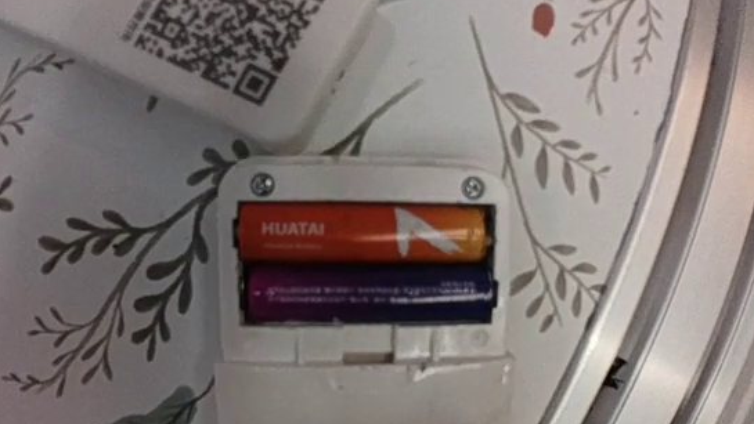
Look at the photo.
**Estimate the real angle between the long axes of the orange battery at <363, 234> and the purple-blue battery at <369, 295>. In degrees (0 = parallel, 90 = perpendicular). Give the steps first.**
Ends: left <238, 234>; right <487, 235>
Axis, right to left (right, down, forward): x=-0.99, y=-0.01, z=-0.12
Other ends: right <494, 295>; left <244, 293>
Other axis, left to right: x=0.99, y=0.02, z=0.10
Result: 1°

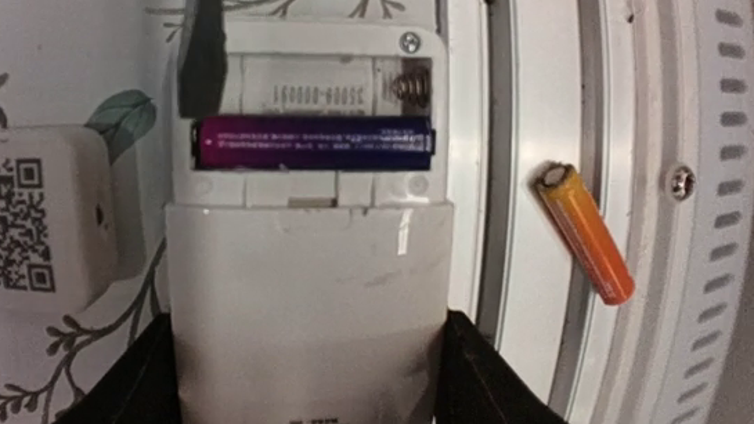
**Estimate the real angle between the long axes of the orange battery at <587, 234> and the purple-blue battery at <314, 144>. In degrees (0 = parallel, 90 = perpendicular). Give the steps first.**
Ends: upper <547, 168>; lower <624, 302>
Axis, lower to upper (right, down, forward): x=-0.59, y=-0.75, z=-0.29
Other ends: right <435, 145>; left <194, 141>
Other axis, left to right: x=0.98, y=-0.01, z=0.22
Result: 51°

